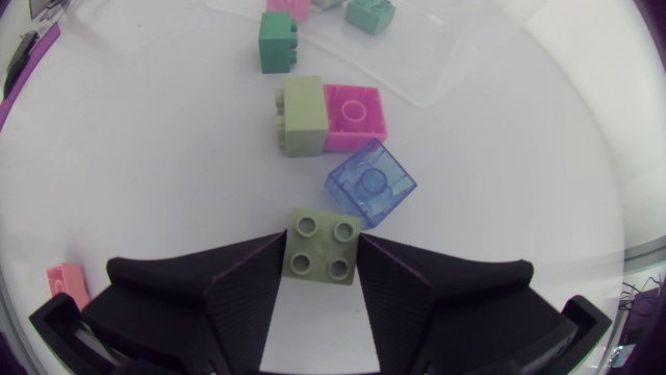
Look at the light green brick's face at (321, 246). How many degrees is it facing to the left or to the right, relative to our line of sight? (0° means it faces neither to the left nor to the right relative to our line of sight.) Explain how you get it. Normal (right, down, forward): x=0.06, y=-0.13, z=-0.99
Result: To the right by 1 degree.
